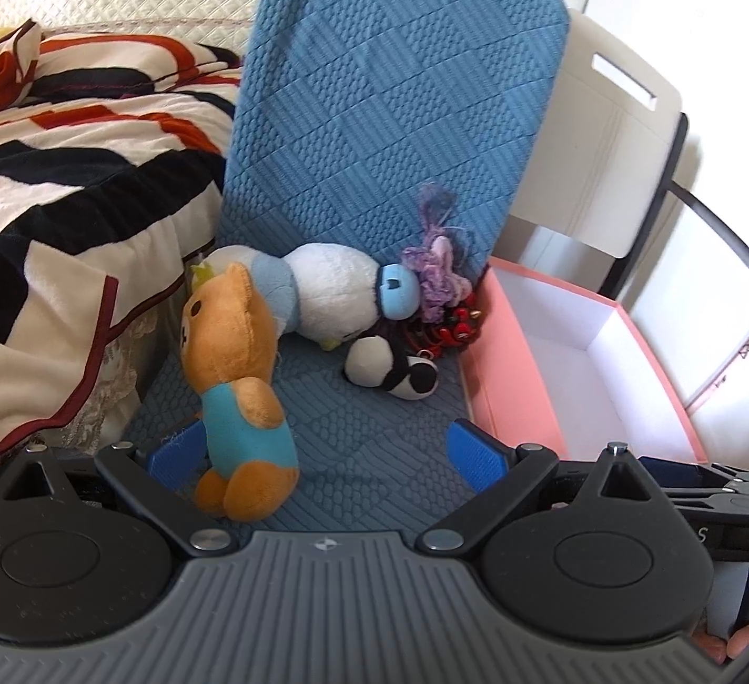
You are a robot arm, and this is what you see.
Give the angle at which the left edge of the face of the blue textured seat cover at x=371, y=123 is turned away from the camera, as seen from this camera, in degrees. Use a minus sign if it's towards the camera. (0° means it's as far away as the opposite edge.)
-2
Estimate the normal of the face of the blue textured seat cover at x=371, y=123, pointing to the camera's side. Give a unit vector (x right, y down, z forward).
x=0.03, y=0.60, z=-0.80
